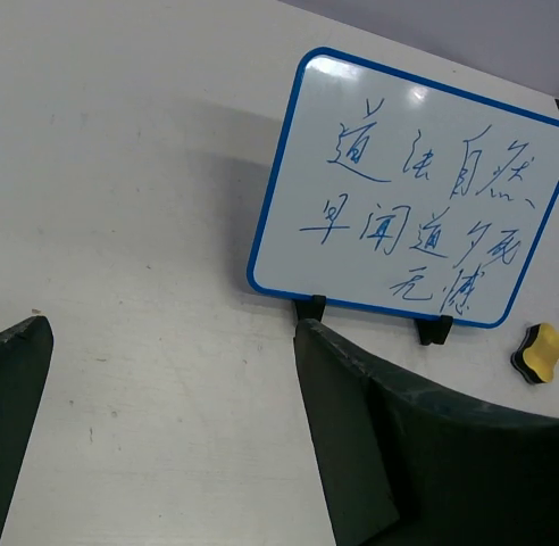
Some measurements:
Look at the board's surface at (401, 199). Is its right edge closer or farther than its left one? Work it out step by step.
Normal (right, down, forward): [0.38, 0.26, -0.89]
Result: farther
